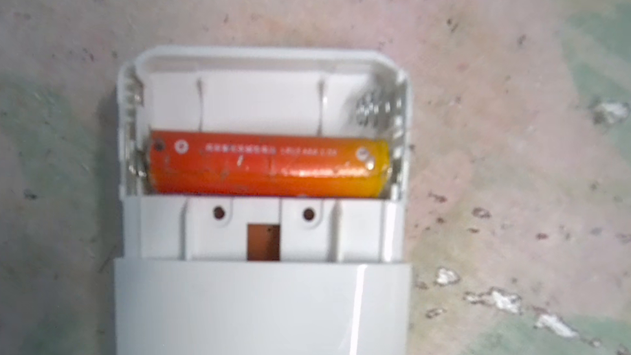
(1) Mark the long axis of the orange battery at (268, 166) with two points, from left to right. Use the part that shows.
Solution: (147, 163) and (390, 170)
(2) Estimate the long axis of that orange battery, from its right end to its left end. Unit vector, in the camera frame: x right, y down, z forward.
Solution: (-0.99, -0.04, -0.14)
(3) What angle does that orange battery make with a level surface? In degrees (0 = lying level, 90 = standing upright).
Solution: 3 deg.
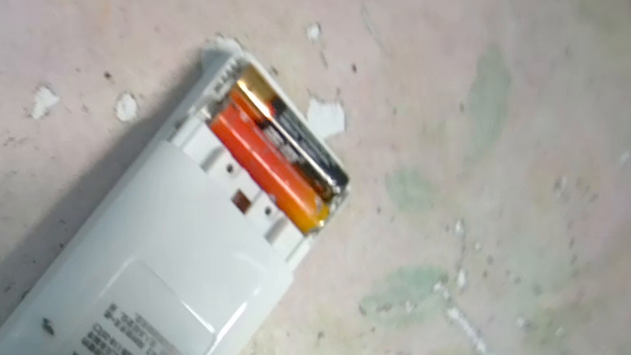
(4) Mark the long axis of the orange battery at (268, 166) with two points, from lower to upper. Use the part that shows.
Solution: (320, 225) and (218, 110)
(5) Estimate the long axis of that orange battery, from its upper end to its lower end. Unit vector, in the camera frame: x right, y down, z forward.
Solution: (0.58, 0.69, 0.44)
